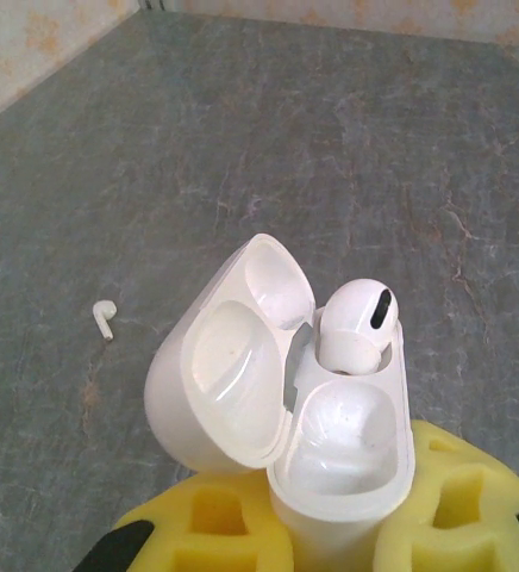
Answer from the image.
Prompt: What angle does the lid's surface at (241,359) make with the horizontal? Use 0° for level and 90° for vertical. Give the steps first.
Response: Normal (right, down, forward): x=0.72, y=-0.53, z=-0.45
Up: x=-0.18, y=-0.61, z=-0.77
Result: 58 degrees

